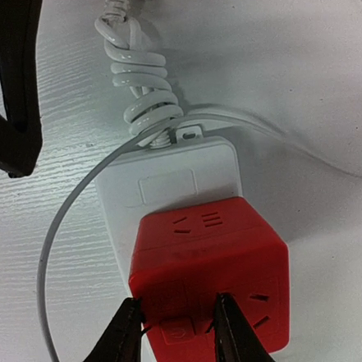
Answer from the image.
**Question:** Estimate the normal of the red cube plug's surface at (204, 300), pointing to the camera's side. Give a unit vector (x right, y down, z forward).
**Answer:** x=0.07, y=0.17, z=-0.98

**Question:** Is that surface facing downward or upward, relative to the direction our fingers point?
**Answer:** Up.

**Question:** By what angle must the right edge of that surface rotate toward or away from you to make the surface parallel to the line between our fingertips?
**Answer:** Turn it 3° toward me.

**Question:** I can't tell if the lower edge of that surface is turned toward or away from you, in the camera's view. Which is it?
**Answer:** Away.

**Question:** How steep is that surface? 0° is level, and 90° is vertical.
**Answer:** 4°.

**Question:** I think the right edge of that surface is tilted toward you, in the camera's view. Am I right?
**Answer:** Nope.

